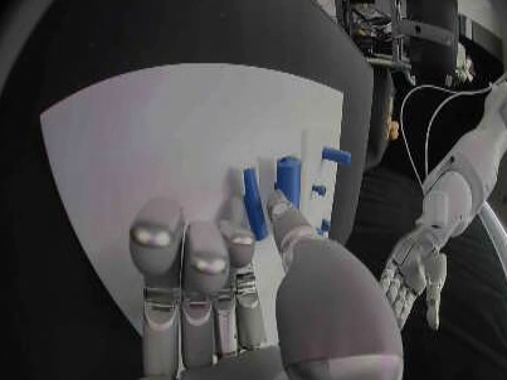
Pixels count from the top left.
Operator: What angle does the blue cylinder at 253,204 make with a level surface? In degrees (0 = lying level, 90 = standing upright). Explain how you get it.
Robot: Ends: lower 260,239; upper 247,168
Axis, upper to lower (right, down, forward): x=0.21, y=0.93, z=0.29
Up: x=0.71, y=0.17, z=-0.69
Result: 6 deg
